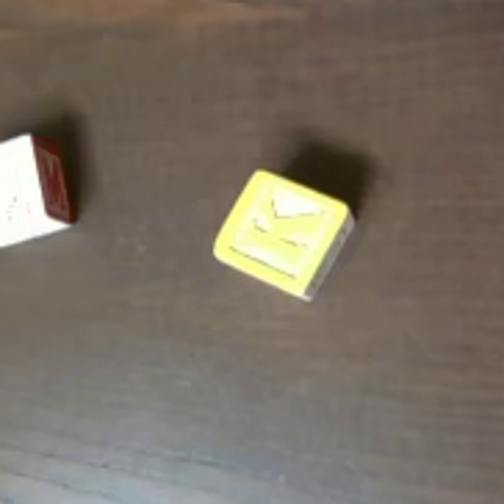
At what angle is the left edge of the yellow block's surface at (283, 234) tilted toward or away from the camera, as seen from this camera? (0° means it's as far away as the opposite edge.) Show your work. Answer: Normal (right, down, forward): (-0.17, -0.11, -0.98)
Result: 8 deg away from the camera
